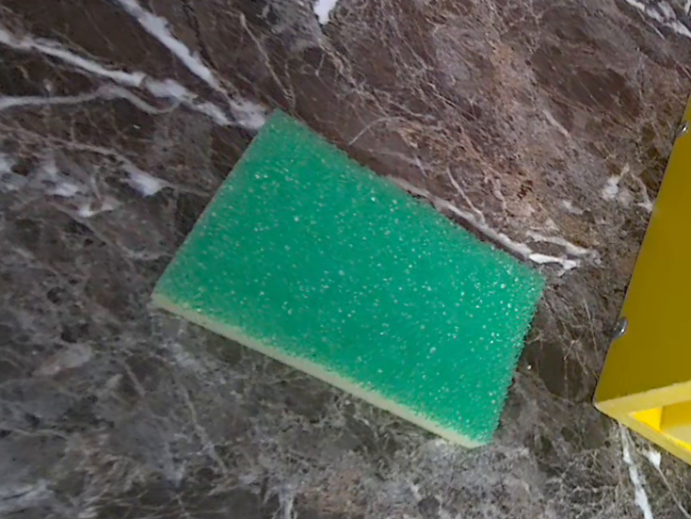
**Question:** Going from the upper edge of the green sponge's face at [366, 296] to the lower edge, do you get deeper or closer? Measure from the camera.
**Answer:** Closer.

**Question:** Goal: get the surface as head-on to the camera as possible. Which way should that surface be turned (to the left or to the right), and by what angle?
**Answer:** Turn it 17° to the left.

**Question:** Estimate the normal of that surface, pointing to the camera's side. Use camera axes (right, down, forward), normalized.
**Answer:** (0.26, -0.27, -0.93)

